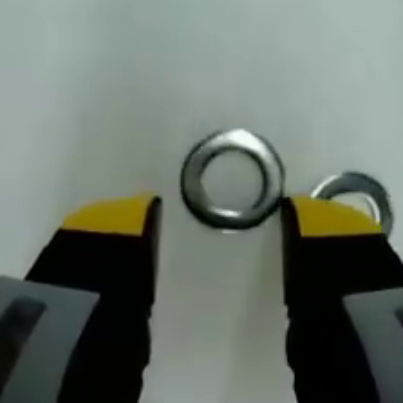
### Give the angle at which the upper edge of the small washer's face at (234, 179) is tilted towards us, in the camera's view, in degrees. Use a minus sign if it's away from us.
2

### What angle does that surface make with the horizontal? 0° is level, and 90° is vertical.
0 degrees

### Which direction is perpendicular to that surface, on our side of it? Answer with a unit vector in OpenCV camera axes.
x=-0.03, y=0.09, z=-1.00

